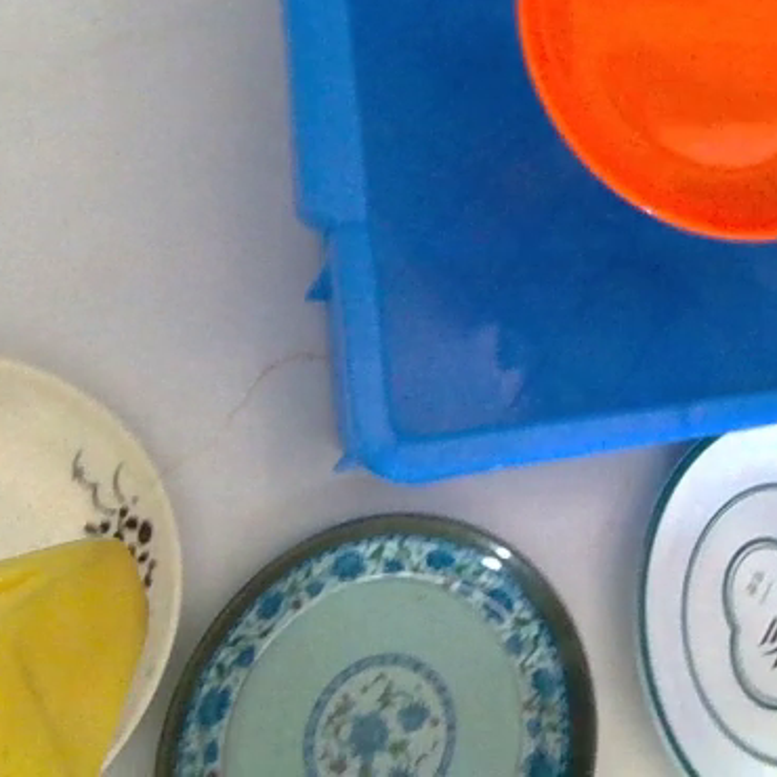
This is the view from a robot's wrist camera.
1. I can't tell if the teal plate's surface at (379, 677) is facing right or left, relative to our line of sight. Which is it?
right
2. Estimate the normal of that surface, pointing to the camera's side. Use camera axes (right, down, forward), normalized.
x=0.24, y=-0.13, z=-0.96
